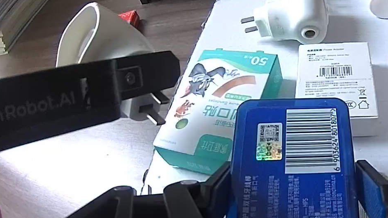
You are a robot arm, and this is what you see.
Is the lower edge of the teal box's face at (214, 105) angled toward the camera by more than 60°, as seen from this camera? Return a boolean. false
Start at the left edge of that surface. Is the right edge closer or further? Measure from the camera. closer
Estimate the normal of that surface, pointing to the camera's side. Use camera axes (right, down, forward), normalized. (-0.38, -0.58, -0.72)
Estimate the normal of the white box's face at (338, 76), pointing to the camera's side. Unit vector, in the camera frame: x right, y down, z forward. (-0.38, -0.58, -0.72)
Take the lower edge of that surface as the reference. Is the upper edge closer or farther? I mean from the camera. farther
